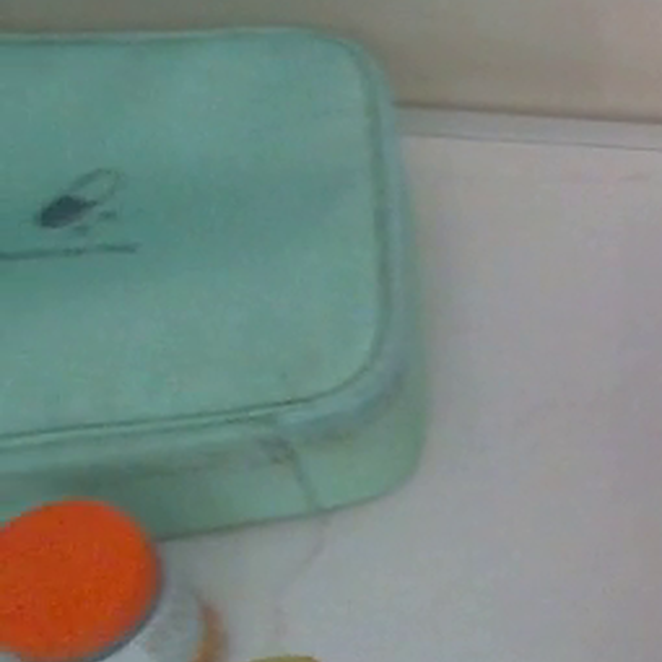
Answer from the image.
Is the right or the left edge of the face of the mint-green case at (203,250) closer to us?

The right edge.

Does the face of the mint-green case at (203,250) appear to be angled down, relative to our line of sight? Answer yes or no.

No.

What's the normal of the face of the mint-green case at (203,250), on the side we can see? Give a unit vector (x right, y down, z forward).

[-0.16, -0.54, -0.82]

